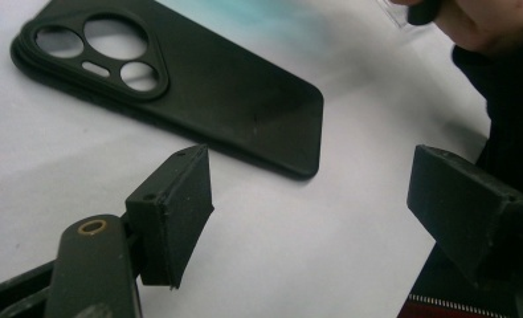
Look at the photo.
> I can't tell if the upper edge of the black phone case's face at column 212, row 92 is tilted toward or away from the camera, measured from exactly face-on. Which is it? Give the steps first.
Normal (right, down, forward): (0.44, -0.36, -0.82)
Result: Away from the camera.
